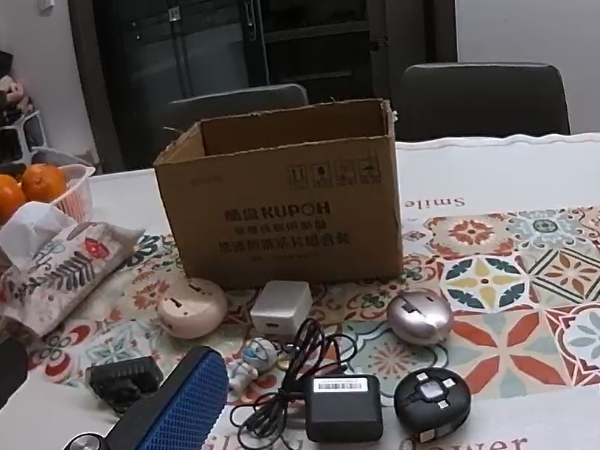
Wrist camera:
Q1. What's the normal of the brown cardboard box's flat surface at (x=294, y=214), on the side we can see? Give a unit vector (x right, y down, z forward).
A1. x=-0.13, y=0.50, z=-0.86

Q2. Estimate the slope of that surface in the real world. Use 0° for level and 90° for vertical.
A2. 89 deg

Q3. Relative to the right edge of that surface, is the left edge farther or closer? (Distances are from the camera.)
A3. Farther

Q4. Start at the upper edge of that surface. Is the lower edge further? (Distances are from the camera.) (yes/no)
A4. Yes

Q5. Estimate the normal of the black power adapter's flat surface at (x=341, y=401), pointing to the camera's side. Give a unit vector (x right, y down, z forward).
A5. x=-0.04, y=-0.81, z=-0.59

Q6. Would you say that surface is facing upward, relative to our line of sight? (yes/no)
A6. Yes

